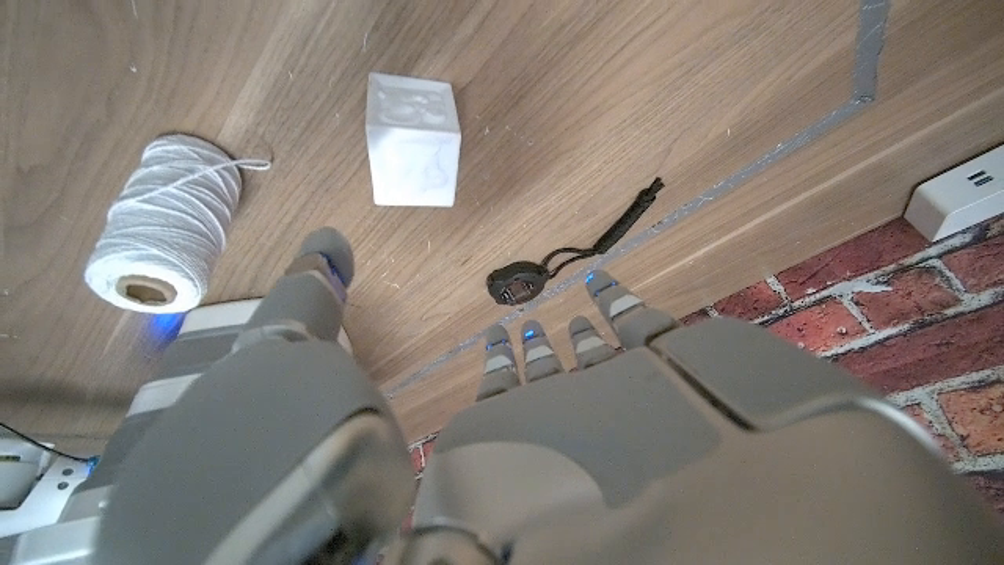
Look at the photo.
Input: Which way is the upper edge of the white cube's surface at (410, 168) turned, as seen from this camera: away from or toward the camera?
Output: Toward.
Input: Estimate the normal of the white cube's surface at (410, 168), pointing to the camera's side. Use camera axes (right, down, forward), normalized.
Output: [0.19, 0.78, -0.59]
